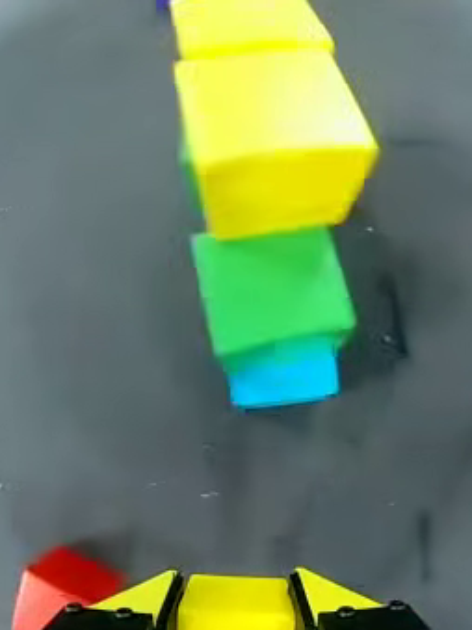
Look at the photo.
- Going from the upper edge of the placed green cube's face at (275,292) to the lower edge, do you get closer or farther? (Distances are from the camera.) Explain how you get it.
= Normal (right, down, forward): (-0.06, -0.25, -0.97)
Result: Closer.
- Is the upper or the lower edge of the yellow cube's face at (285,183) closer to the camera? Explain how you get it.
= Normal (right, down, forward): (0.17, 0.94, -0.30)
Result: The upper edge.
